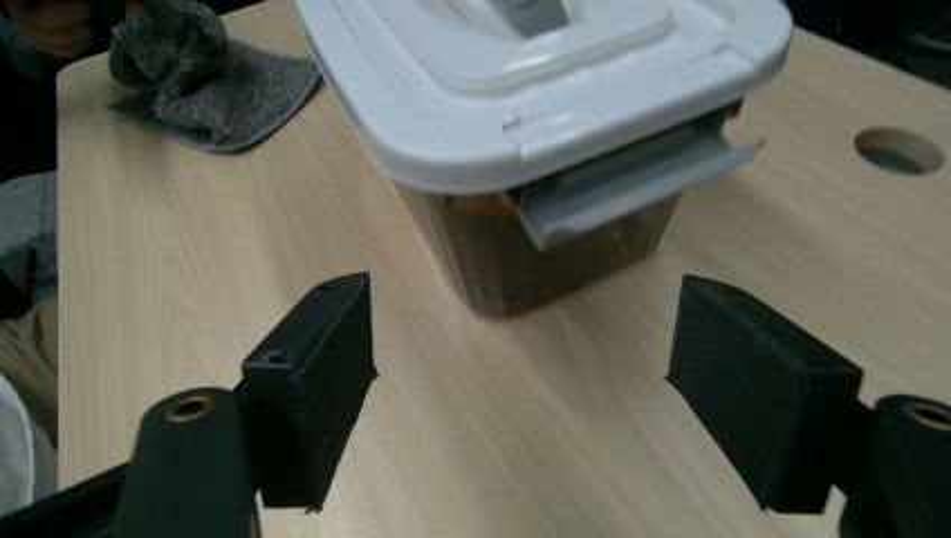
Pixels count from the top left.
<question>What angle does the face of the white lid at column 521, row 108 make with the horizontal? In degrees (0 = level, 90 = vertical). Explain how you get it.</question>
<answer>Normal (right, down, forward): (-0.07, -0.60, -0.80)
Up: (-0.10, -0.61, -0.79)
Result: 2°</answer>
